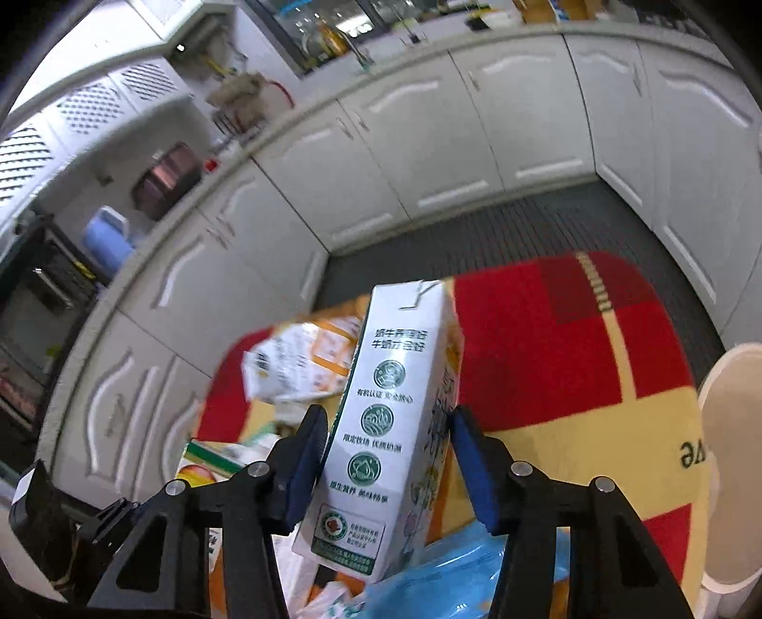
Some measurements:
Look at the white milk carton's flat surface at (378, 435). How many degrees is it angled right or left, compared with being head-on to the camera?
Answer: 21° left.
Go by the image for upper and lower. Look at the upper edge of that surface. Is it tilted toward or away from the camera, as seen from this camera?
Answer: Away.
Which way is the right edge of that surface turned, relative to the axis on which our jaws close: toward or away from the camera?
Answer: Toward.
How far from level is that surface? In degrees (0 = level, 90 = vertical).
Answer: 13°.
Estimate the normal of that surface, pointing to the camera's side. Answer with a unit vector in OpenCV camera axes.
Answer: (-0.34, -0.51, -0.79)
